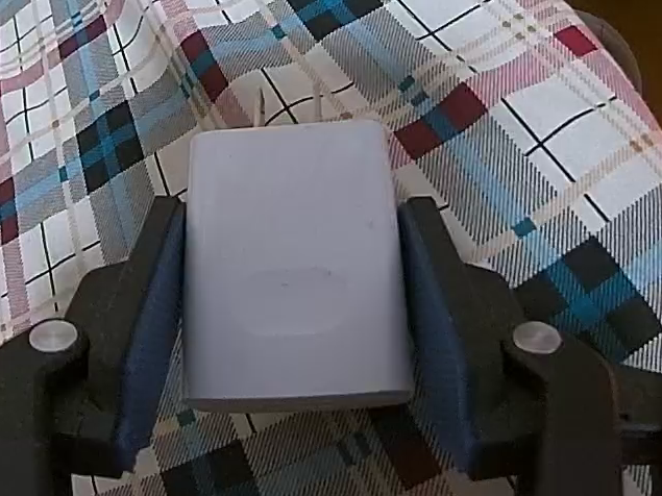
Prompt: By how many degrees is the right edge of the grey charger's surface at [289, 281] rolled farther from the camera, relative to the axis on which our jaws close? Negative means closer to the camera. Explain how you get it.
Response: Normal (right, down, forward): [-0.04, -0.27, -0.96]
Line between the fingertips: [1.00, -0.01, 0.07]
Result: -6

